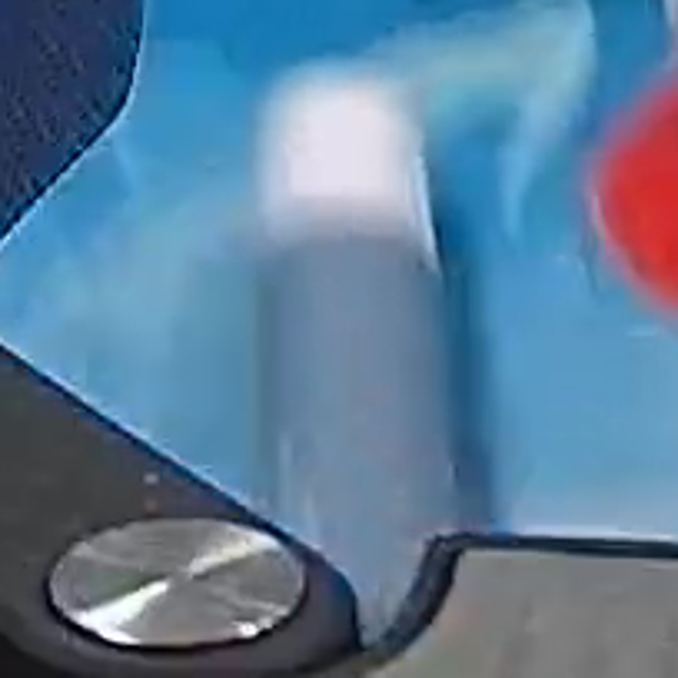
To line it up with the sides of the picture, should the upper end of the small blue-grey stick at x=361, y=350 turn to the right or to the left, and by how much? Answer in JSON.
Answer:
{"turn": "right", "degrees": 6}
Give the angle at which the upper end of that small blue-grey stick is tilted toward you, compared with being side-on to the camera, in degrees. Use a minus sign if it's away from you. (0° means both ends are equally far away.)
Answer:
-45
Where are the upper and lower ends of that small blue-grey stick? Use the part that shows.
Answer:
x=332, y=66 and x=395, y=632
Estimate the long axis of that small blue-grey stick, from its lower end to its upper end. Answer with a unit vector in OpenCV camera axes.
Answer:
x=-0.06, y=-0.70, z=0.71
